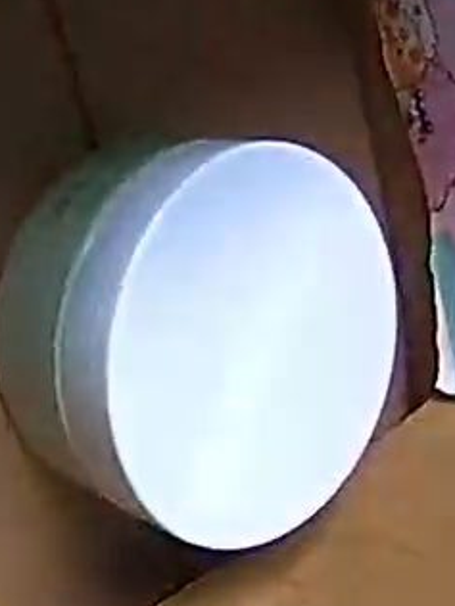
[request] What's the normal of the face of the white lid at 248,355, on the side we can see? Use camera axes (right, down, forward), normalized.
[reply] [0.62, 0.11, -0.78]
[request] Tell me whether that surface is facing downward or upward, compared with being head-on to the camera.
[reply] Downward
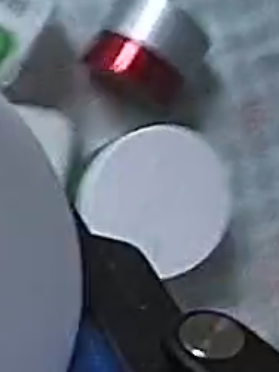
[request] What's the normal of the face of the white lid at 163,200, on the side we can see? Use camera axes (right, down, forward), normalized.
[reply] [0.26, -0.02, -0.97]
